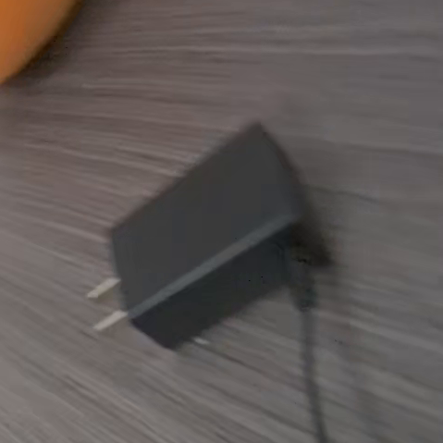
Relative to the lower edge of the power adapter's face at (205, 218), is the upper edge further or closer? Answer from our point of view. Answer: Further
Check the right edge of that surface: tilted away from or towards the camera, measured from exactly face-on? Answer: Towards the camera
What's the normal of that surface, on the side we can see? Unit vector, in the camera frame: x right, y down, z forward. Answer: (-0.46, -0.47, -0.75)
